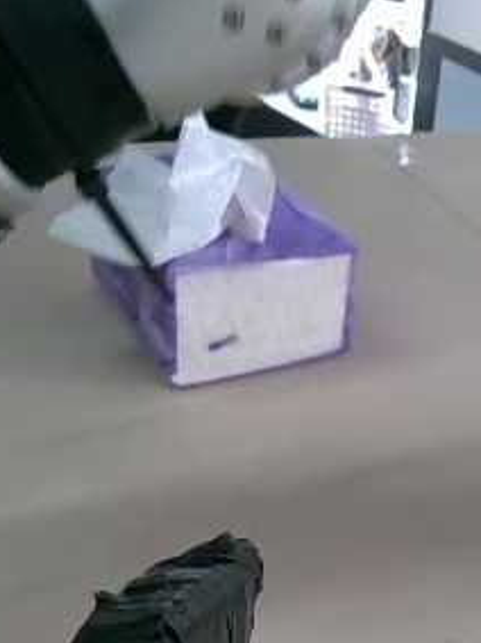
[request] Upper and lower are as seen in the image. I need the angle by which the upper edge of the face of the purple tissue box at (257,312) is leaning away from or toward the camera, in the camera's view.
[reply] toward by 21 deg
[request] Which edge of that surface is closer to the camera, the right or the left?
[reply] left
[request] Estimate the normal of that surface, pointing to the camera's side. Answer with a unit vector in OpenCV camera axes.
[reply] [0.38, 0.34, -0.86]
